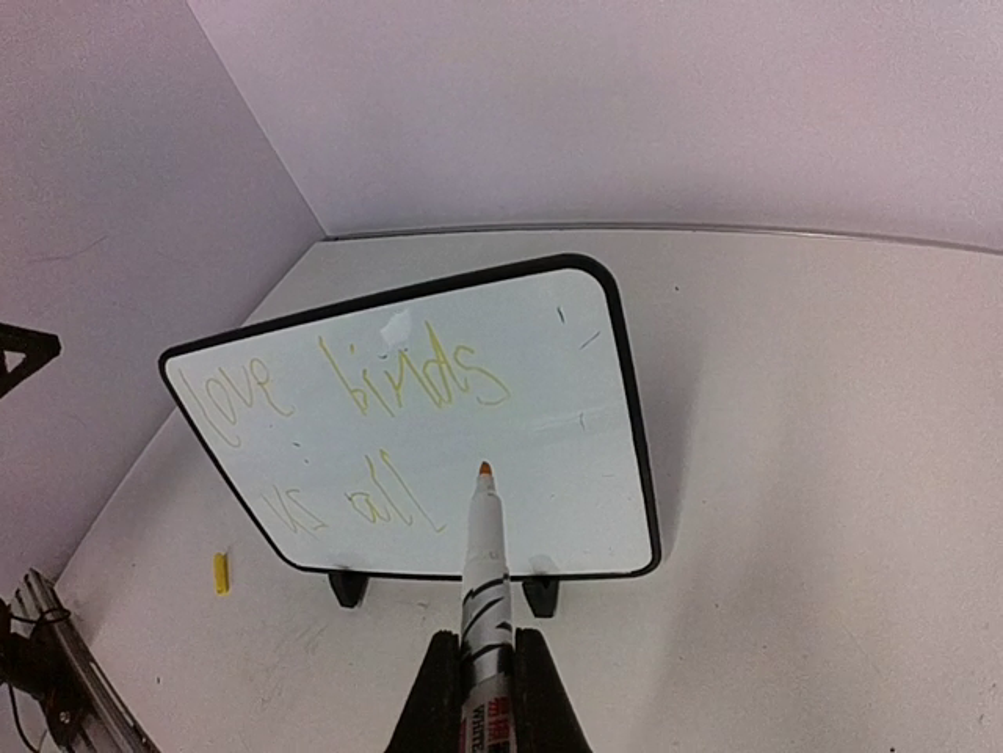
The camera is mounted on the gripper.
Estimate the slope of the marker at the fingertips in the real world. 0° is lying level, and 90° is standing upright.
20 degrees
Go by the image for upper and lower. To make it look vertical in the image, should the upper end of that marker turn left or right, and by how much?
turn it right by 1 degree
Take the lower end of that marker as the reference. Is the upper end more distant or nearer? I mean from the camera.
more distant
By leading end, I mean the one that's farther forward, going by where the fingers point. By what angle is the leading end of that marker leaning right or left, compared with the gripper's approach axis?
0 degrees
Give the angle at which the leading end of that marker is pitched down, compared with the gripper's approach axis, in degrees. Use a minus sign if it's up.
2
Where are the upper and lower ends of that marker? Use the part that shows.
(485, 461) and (487, 752)
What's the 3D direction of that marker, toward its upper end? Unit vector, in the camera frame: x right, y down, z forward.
(-0.03, -0.42, 0.91)
